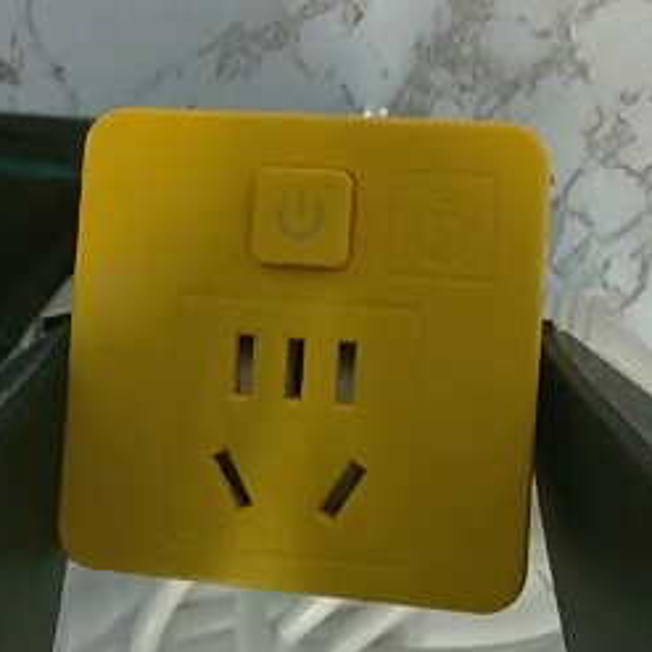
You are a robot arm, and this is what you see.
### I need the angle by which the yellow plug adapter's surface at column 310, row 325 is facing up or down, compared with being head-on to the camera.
Down by 3 degrees.

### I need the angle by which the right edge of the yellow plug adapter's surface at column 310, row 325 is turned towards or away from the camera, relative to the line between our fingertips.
Towards the camera by 5 degrees.

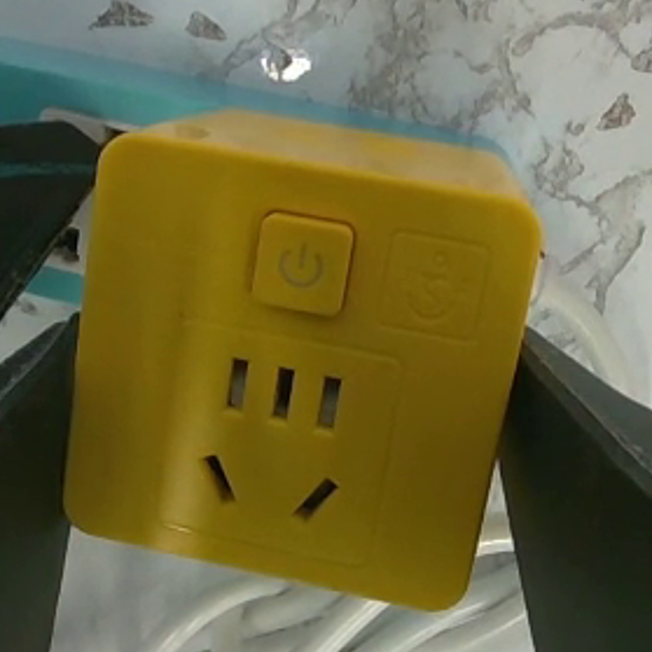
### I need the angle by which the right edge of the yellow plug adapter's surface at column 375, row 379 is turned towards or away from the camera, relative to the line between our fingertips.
Towards the camera by 6 degrees.

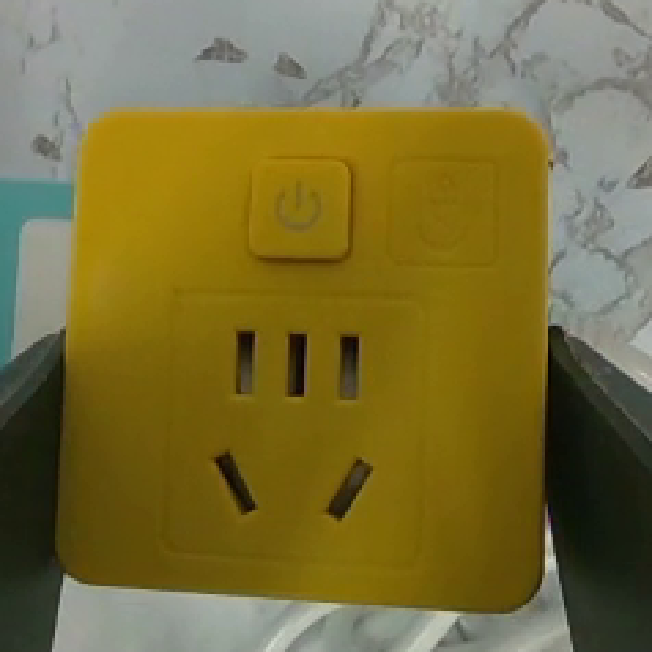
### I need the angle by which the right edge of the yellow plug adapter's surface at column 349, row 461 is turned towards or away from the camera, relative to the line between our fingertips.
Towards the camera by 6 degrees.

